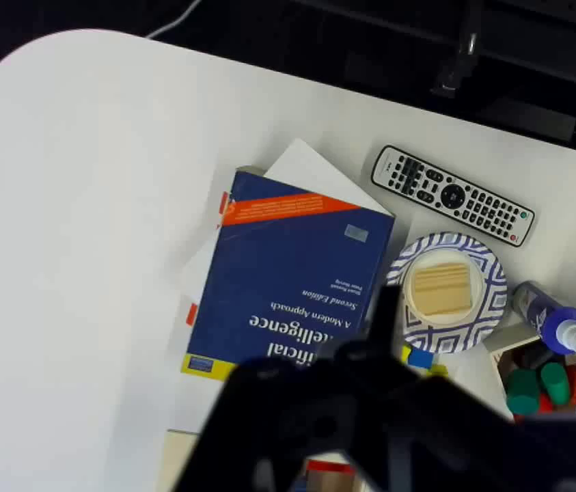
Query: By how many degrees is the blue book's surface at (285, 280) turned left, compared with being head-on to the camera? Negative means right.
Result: 8
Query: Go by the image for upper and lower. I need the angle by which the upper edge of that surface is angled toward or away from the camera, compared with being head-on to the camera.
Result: 10° toward.
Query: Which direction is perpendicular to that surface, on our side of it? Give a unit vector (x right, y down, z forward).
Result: [-0.14, 0.11, -0.98]
